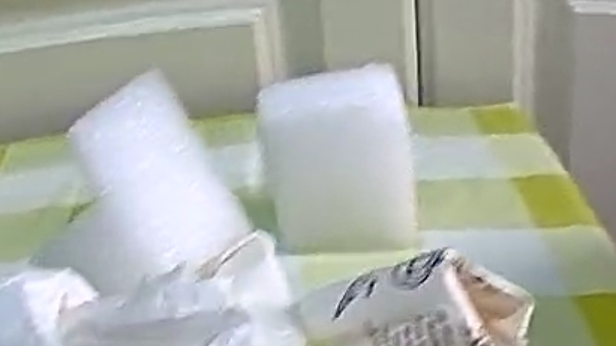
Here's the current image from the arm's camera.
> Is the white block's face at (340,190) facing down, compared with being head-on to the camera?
yep
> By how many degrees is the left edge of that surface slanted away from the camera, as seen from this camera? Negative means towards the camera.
-4
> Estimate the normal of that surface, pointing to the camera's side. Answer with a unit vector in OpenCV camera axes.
[0.04, 0.38, -0.92]
